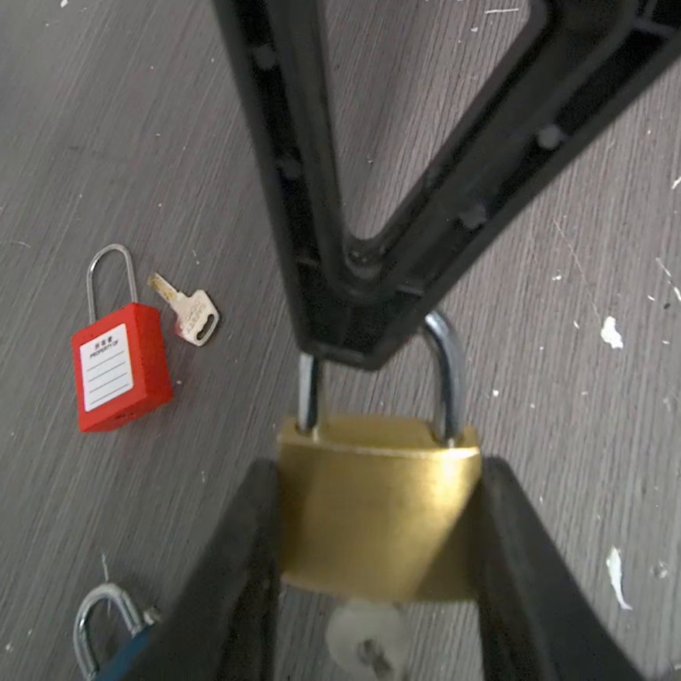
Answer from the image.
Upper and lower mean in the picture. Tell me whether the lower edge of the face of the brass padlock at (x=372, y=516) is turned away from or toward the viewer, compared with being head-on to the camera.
Away
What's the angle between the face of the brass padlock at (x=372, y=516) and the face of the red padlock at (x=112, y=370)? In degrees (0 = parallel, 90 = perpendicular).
29 degrees
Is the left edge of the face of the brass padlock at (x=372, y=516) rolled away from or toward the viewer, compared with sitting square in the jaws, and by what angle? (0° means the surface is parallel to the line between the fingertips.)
Away by 6 degrees
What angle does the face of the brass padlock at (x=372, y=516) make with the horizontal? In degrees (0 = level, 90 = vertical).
30 degrees
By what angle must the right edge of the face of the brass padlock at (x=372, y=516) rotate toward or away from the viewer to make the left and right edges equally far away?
Turn it away from the viewer by 7 degrees
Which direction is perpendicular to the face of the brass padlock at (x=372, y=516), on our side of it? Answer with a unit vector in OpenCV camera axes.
x=-0.16, y=0.33, z=-0.93
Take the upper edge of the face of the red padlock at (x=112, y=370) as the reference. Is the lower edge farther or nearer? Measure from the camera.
Nearer
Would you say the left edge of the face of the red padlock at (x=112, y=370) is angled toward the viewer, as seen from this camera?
No
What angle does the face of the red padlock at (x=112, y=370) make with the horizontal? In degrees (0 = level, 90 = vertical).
1 degree
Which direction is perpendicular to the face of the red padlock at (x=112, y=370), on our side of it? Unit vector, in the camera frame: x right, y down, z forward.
x=-0.36, y=-0.12, z=-0.92
